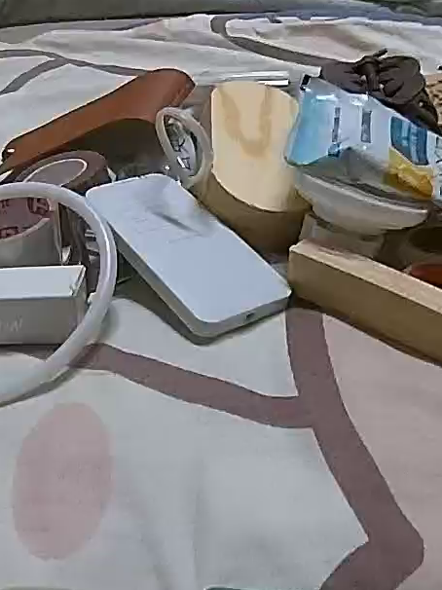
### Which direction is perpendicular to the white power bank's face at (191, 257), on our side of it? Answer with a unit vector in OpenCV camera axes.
(0.19, -0.74, -0.64)

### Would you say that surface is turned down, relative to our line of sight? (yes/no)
No

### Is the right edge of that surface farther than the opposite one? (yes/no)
Yes

